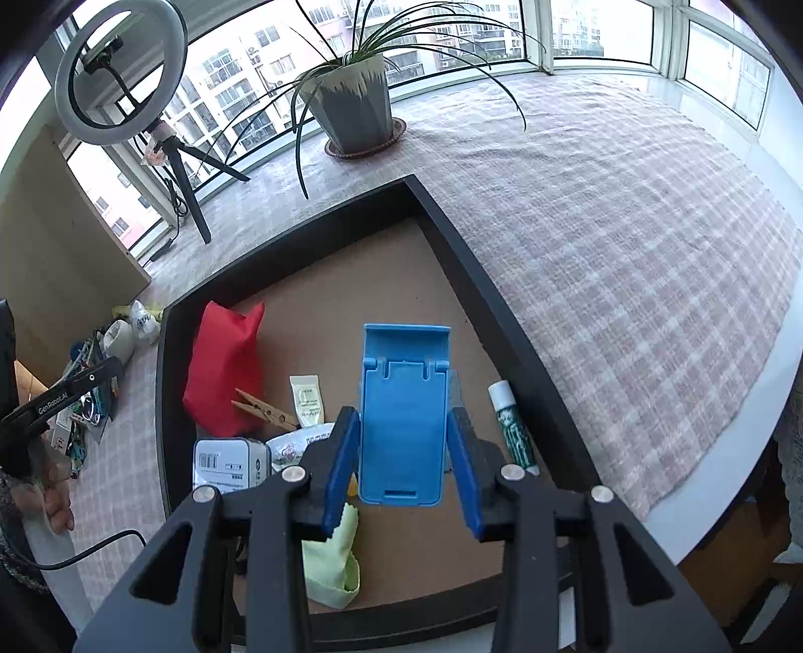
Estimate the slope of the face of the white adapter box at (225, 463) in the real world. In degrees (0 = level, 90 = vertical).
3 deg
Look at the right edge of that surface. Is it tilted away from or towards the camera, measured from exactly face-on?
towards
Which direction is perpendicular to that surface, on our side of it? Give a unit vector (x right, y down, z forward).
[-0.27, -0.43, -0.86]
